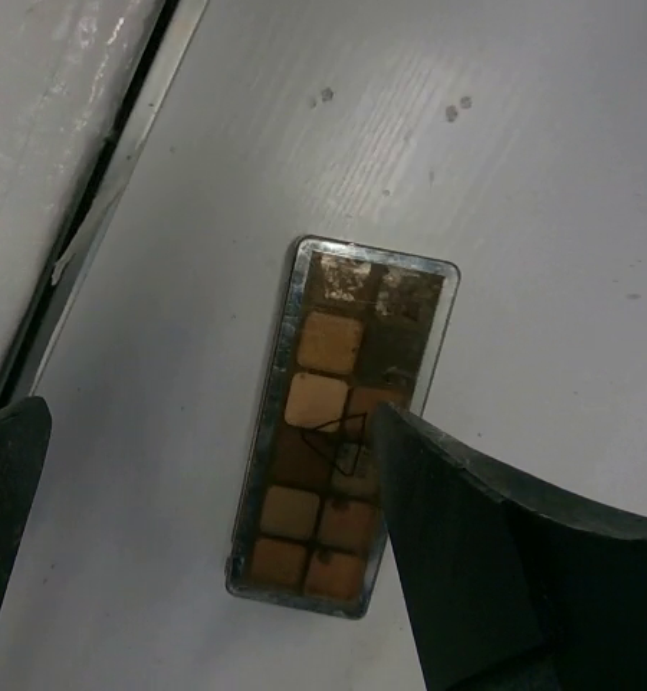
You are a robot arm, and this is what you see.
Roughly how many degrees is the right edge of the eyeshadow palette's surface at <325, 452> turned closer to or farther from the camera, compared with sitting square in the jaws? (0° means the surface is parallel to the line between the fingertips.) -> 3 degrees closer to the camera
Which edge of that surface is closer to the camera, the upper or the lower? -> the upper edge
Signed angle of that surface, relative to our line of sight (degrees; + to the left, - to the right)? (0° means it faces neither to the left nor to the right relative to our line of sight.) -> -6
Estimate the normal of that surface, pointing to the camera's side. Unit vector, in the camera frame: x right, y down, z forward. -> [0.10, 0.22, -0.97]
